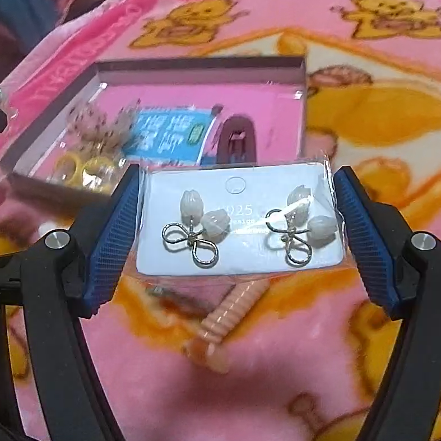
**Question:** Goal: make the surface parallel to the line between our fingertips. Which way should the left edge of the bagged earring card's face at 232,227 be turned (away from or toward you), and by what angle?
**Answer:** turn it 3 degrees toward me

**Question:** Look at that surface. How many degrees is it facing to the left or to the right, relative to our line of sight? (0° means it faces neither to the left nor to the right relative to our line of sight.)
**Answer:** 4 degrees to the left

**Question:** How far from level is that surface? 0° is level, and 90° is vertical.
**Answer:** 16 degrees

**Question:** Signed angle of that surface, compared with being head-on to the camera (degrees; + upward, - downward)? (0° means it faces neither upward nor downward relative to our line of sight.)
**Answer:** 18

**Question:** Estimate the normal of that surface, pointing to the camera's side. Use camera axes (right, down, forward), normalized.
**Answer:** [-0.09, -0.33, -0.94]

